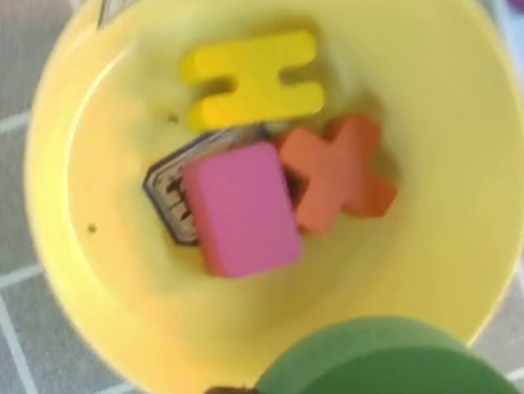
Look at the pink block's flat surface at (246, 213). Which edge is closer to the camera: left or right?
the left edge
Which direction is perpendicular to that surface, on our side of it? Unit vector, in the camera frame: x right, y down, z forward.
(0.28, -0.06, -0.96)
